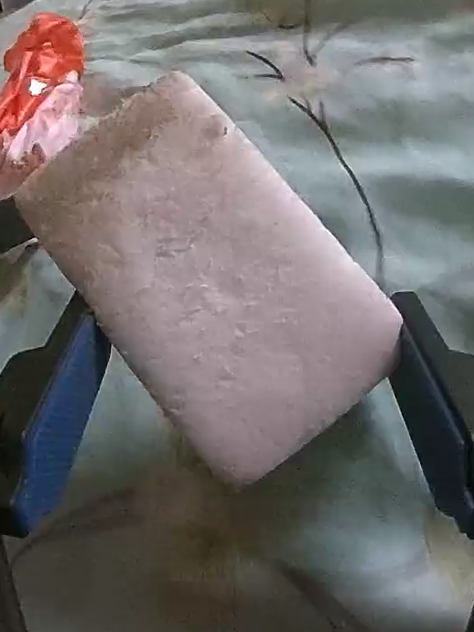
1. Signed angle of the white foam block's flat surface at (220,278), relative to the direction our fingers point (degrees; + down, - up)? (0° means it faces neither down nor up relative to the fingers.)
-35
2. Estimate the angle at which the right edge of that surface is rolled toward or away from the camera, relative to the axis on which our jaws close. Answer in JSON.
{"direction": "toward", "degrees": 6}
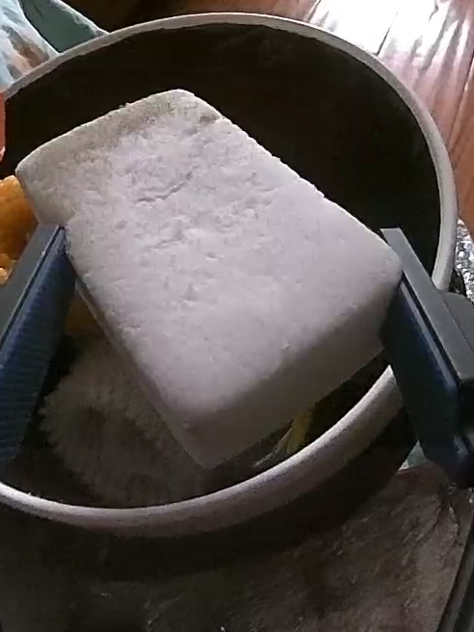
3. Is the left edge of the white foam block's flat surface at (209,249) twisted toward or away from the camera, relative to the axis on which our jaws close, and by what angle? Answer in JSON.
{"direction": "away", "degrees": 7}
